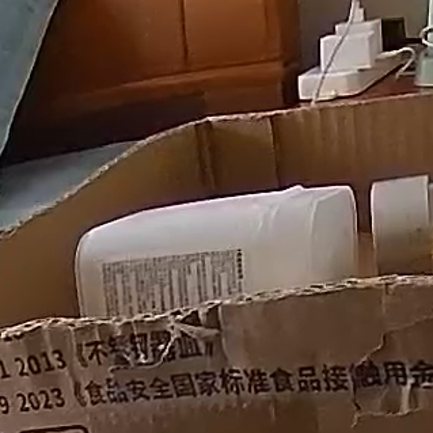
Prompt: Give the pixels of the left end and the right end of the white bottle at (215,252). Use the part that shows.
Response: (75,284) and (358,227)

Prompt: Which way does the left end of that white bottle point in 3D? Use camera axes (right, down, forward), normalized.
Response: x=-0.94, y=0.16, z=0.30

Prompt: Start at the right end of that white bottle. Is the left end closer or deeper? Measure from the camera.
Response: Deeper.

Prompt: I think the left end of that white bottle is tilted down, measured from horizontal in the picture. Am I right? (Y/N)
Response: Y

